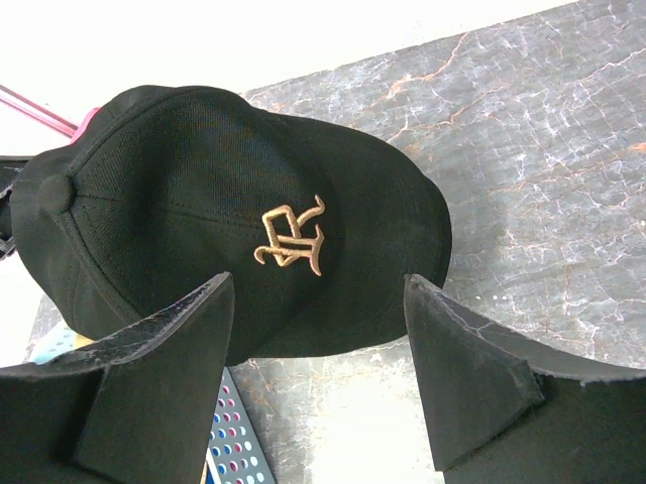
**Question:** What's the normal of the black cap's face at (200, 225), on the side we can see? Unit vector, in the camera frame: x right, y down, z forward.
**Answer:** (0.54, 0.00, -0.84)

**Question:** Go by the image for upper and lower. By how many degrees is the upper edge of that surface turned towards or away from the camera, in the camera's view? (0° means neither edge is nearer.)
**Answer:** 2° away from the camera

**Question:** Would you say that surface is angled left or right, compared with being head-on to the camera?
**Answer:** right

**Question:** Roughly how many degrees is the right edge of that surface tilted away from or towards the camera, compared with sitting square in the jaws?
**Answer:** 32° away from the camera

